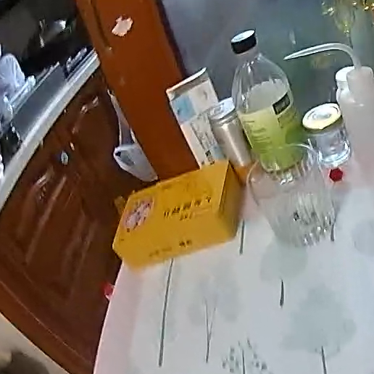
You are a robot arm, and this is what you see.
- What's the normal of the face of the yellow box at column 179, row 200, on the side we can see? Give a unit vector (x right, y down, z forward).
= (-0.48, -0.71, -0.51)
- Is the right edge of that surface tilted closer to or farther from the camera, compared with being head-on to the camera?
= Closer.
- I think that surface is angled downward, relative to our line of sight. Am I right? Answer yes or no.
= No.
